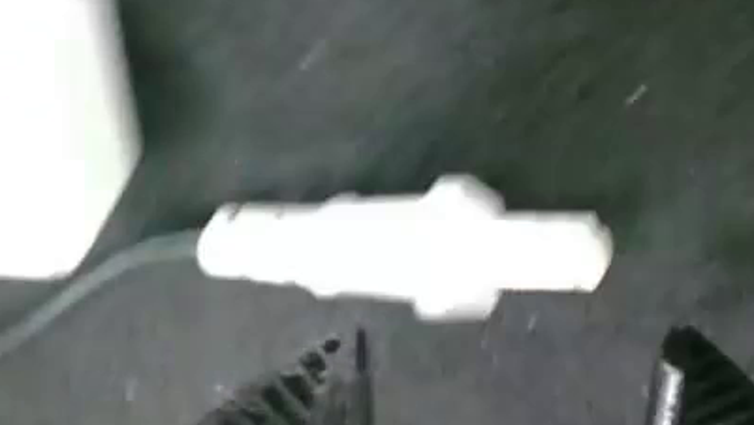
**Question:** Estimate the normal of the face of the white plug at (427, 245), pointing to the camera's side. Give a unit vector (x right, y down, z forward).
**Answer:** [-0.14, 0.63, -0.76]

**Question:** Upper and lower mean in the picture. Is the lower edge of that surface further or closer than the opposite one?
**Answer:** further

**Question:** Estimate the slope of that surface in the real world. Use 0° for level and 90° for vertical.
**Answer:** 2°

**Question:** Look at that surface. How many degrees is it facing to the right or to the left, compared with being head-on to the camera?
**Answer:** to the left by 7°

